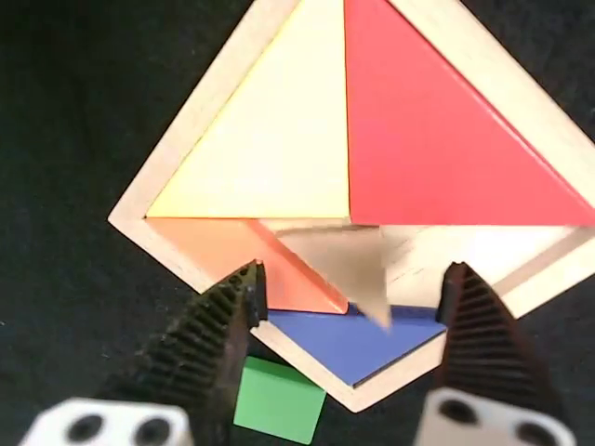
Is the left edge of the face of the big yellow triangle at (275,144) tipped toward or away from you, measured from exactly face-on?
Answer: Away
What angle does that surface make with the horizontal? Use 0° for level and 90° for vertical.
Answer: 3°
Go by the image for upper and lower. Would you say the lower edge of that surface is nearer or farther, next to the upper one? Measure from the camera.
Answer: Farther
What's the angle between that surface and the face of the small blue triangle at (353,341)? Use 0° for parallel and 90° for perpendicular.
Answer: 3°
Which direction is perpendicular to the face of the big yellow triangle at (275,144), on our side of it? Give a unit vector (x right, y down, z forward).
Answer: (-0.13, 0.45, -0.89)
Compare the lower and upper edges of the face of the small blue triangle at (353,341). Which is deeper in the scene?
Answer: Lower
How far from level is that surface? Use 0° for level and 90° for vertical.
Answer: 2°
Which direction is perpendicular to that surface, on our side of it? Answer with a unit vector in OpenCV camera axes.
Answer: (-0.13, 0.49, -0.86)
